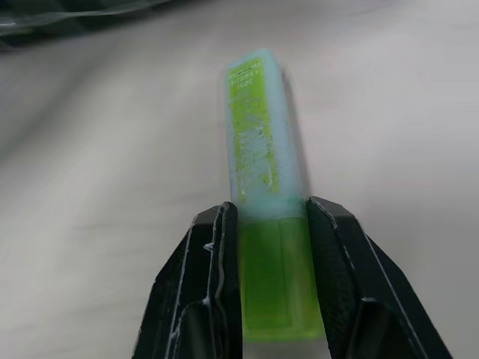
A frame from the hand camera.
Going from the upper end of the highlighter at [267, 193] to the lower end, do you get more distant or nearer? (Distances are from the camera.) Nearer.
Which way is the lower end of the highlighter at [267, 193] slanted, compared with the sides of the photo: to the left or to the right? Right.
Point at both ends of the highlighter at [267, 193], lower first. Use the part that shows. [288, 340] and [246, 53]
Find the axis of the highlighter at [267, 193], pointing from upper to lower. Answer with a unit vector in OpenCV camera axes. (0.08, 0.87, -0.49)
